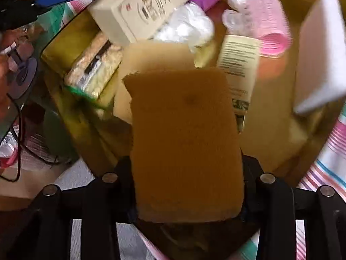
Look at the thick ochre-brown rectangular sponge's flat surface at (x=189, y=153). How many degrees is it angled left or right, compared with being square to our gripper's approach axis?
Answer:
3 degrees left
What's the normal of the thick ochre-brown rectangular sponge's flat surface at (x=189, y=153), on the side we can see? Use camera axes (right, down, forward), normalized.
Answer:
x=-0.10, y=-0.23, z=-0.97
